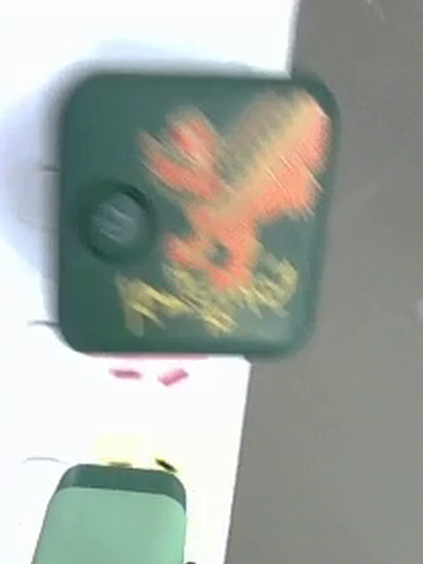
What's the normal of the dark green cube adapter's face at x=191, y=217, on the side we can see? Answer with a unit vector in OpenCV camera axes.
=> x=0.13, y=0.15, z=-0.98
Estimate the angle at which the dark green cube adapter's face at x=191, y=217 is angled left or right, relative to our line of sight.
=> 6° right.
